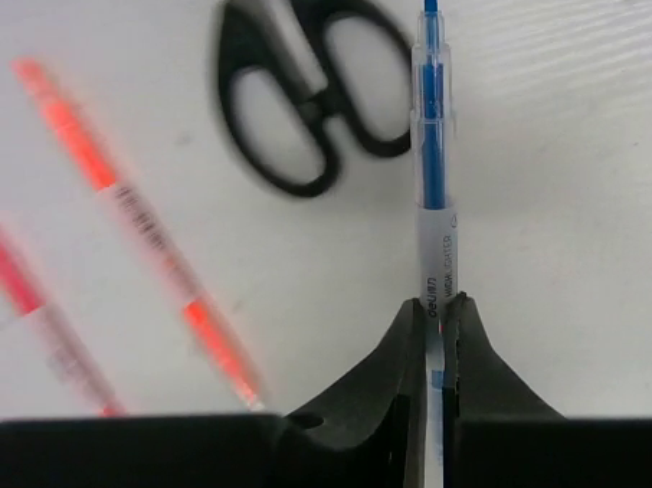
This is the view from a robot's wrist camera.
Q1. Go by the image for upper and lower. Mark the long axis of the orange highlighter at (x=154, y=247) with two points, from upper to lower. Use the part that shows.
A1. (x=23, y=58) and (x=265, y=407)

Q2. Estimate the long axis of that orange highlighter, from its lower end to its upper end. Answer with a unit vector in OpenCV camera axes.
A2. (-0.47, -0.85, -0.25)

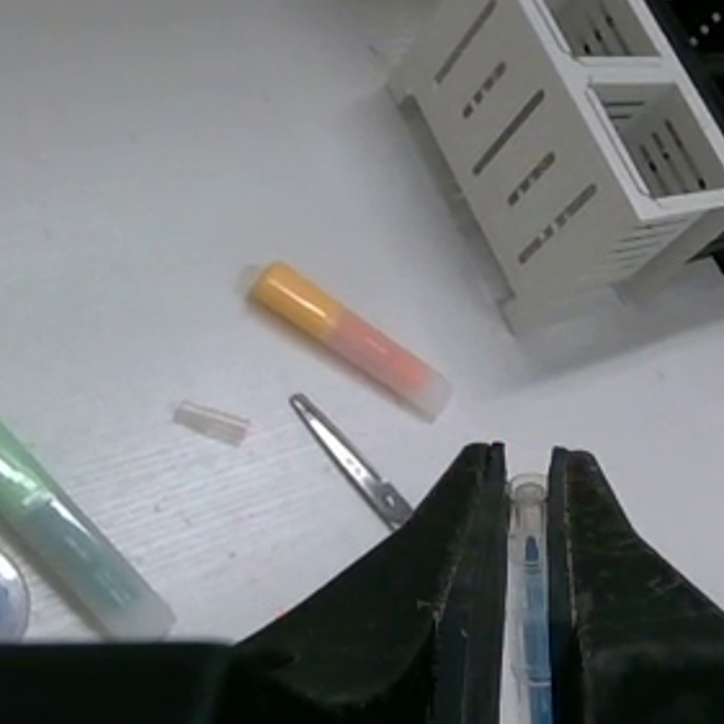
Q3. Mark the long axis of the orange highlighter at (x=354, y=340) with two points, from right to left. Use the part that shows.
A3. (x=444, y=404) and (x=261, y=273)

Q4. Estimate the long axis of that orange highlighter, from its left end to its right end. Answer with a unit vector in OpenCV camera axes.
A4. (0.80, 0.57, 0.17)

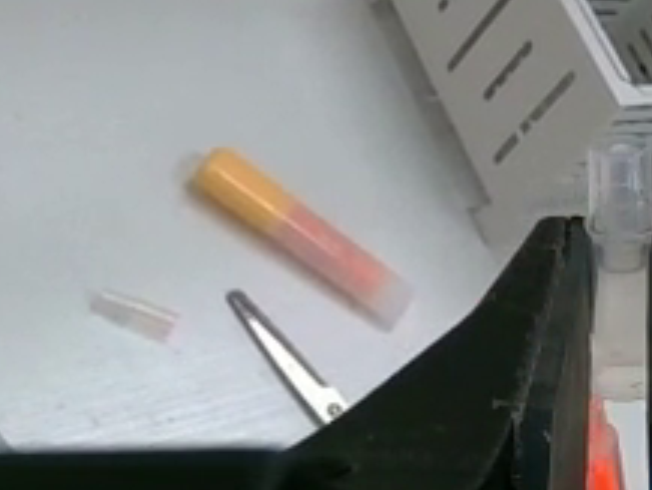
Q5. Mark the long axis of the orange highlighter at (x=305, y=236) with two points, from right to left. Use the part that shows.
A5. (x=403, y=311) and (x=204, y=159)

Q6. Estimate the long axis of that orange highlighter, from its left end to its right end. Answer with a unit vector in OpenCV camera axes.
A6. (0.78, 0.62, 0.08)

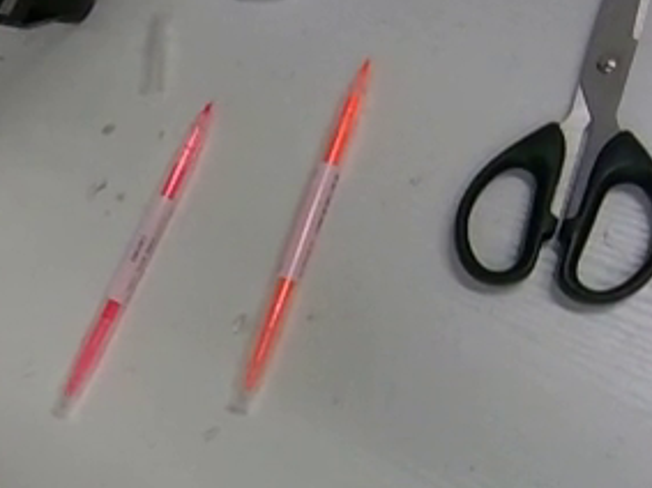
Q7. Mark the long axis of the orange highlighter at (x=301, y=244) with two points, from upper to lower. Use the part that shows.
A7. (x=368, y=61) and (x=240, y=412)

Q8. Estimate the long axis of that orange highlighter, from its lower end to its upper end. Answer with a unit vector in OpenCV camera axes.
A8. (0.30, -0.93, 0.23)

